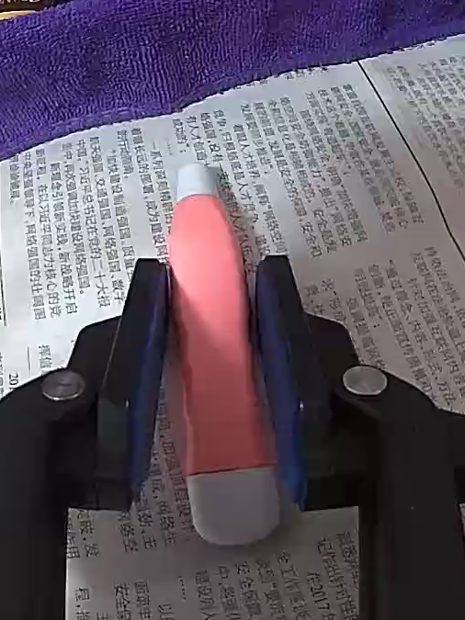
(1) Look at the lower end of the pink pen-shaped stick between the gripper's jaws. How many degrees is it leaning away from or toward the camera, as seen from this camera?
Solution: 21 degrees toward.
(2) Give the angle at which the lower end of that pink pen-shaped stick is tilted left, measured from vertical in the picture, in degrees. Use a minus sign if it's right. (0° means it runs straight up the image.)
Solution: -6
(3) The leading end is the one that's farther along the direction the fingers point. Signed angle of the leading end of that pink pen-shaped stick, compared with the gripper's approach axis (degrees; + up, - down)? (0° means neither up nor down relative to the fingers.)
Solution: 33
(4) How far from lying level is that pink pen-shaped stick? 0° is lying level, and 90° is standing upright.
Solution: 1 degree.
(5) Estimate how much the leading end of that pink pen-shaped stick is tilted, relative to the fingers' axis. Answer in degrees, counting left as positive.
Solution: 6
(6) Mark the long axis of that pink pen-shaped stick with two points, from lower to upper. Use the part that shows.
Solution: 238,545 and 195,164
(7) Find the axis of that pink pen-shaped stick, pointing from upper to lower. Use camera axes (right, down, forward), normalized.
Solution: [0.12, 0.91, -0.39]
